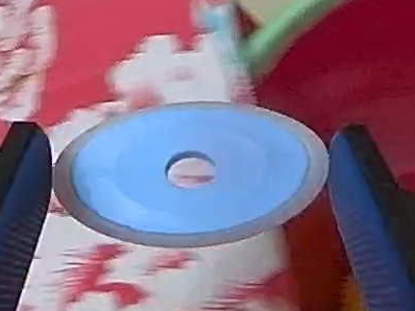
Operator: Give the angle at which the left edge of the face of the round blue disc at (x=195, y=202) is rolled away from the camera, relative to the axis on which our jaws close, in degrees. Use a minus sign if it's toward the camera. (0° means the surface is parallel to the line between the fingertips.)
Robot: 7
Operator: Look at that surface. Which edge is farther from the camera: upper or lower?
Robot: The upper edge.
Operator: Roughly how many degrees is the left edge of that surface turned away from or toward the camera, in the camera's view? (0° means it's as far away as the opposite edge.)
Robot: Away from the camera by 7°.
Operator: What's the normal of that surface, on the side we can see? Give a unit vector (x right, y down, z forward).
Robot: x=-0.09, y=-0.41, z=-0.91
